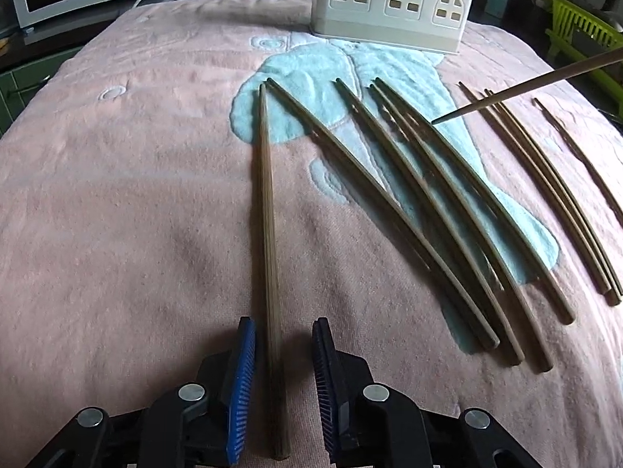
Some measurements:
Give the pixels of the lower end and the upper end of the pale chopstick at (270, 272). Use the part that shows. (281, 460) and (262, 83)
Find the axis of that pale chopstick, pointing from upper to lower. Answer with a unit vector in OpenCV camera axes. x=0.11, y=0.79, z=-0.60
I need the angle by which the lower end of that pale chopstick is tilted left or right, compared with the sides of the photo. 3 degrees right
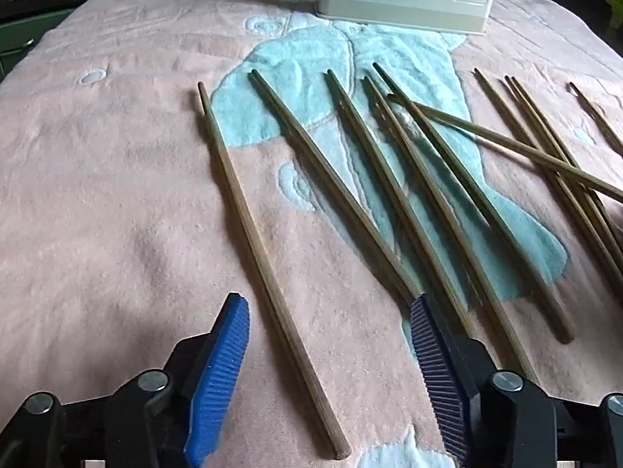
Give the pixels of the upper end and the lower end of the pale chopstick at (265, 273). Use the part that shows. (199, 83) and (346, 457)
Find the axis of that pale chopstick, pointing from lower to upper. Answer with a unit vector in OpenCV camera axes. x=-0.37, y=-0.74, z=0.56
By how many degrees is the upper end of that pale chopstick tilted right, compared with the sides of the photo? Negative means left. -21
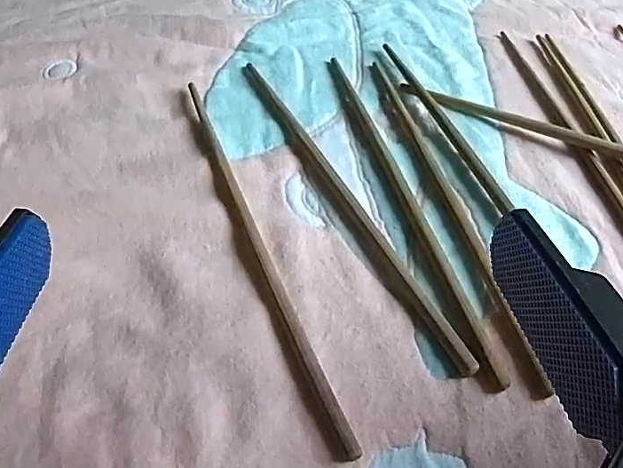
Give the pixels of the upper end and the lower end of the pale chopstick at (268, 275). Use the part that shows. (188, 84) and (355, 459)
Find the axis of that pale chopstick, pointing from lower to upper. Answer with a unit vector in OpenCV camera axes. x=-0.39, y=-0.73, z=0.56
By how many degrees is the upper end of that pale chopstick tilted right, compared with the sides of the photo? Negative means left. -24
